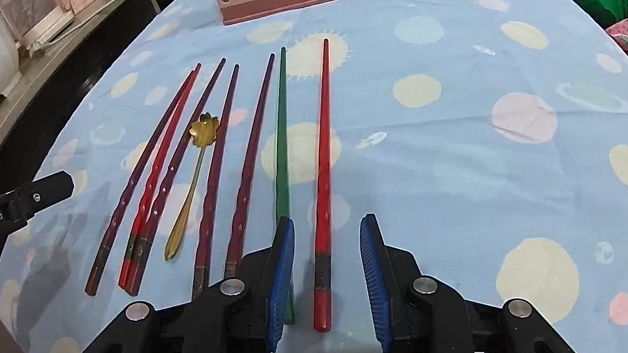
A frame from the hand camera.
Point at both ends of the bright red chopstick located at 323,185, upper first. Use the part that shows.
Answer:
326,39 and 321,331
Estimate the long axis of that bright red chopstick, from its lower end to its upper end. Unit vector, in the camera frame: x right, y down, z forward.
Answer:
[0.03, -0.82, 0.58]
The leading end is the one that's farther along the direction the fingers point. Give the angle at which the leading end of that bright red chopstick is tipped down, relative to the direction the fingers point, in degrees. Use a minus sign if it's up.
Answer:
-35
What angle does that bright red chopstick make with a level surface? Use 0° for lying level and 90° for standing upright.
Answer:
0°.
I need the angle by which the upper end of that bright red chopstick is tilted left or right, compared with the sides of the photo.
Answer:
Right by 1°.
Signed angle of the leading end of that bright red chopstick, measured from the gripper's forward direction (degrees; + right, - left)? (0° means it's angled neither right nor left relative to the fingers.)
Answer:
1
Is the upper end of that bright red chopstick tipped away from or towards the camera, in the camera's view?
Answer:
Away.
